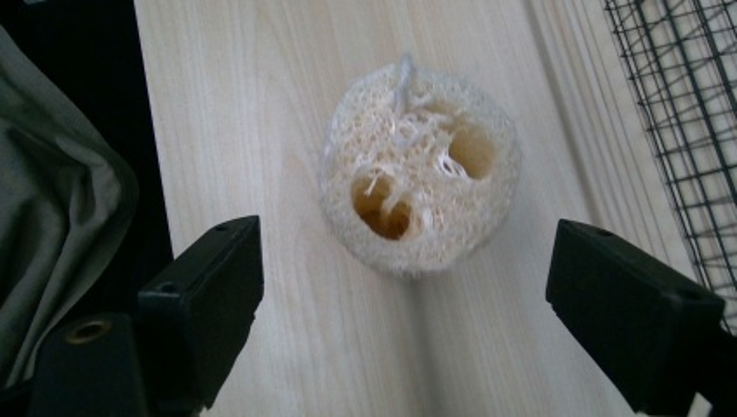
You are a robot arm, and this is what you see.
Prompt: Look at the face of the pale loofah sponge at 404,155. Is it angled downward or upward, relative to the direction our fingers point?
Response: Upward

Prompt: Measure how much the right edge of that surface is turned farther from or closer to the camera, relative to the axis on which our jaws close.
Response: Farther from the camera by 1 degree

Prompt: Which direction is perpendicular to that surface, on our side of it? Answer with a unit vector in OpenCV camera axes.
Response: [0.03, 0.06, -1.00]

